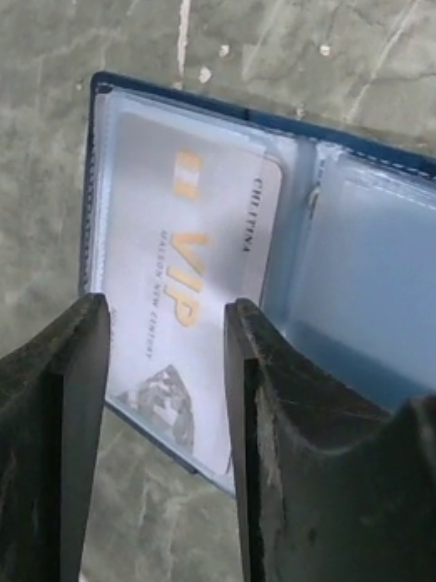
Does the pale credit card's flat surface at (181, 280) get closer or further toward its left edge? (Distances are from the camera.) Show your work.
Normal (right, down, forward): x=-0.66, y=0.24, z=-0.71
Result: further

